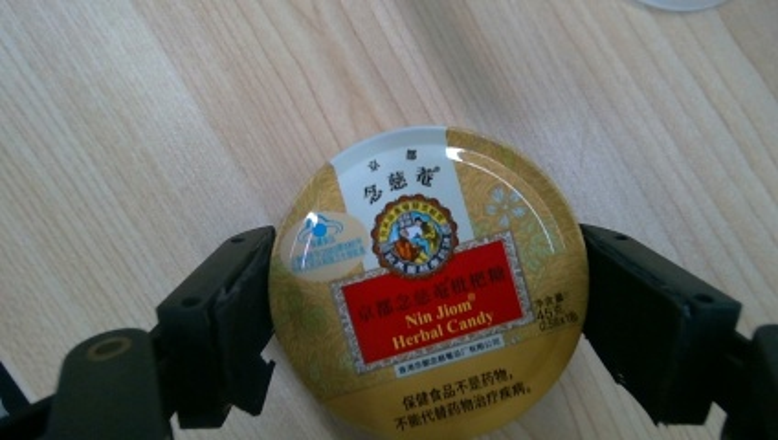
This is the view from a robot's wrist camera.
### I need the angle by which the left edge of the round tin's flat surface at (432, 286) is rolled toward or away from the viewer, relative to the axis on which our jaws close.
2° away

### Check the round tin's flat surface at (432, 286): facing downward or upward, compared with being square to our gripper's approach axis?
up

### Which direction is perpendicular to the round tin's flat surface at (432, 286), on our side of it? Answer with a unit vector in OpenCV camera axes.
x=-0.03, y=0.02, z=-1.00

